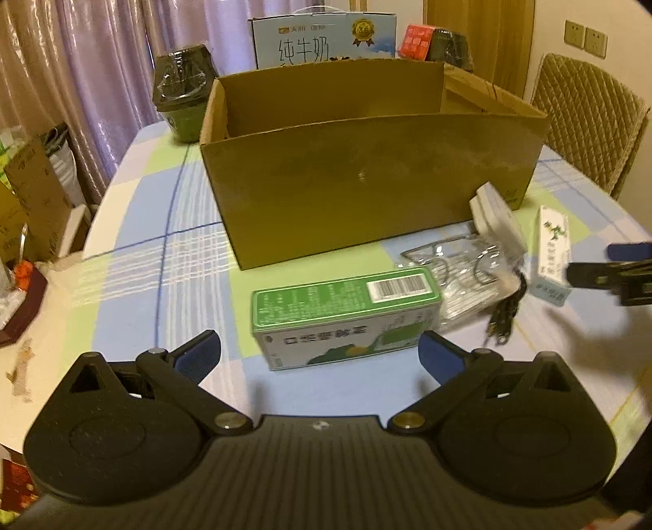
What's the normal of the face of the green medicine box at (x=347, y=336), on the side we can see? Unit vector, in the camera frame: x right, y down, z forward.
x=0.16, y=0.69, z=-0.70
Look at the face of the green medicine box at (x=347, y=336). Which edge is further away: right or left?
the right edge
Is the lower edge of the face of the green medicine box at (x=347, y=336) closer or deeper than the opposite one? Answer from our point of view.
deeper
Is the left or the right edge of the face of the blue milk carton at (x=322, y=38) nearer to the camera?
the left edge
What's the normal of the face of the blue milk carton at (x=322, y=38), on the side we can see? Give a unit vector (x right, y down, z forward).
x=0.31, y=0.69, z=-0.65
